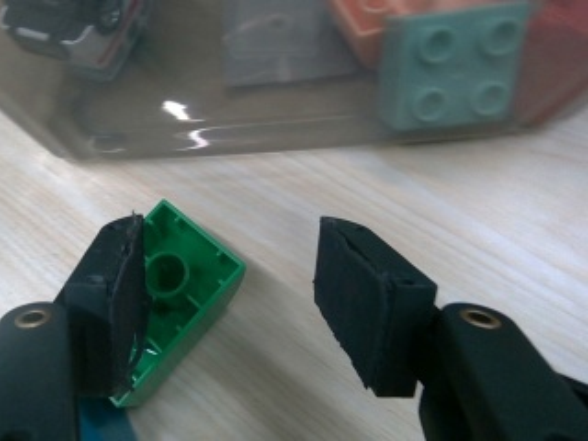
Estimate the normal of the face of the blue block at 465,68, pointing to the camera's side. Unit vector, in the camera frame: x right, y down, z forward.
x=0.10, y=0.49, z=-0.86
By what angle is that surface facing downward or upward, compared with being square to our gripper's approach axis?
12 deg down.
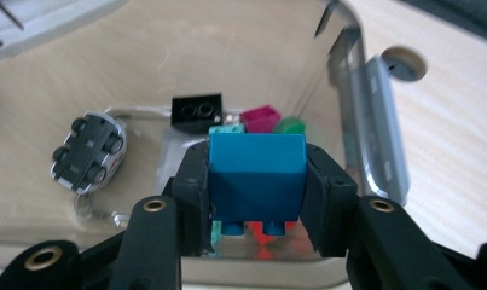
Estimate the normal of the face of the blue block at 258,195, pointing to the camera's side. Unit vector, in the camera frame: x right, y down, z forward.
x=0.01, y=0.40, z=-0.92
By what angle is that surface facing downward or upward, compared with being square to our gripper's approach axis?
5 deg down.
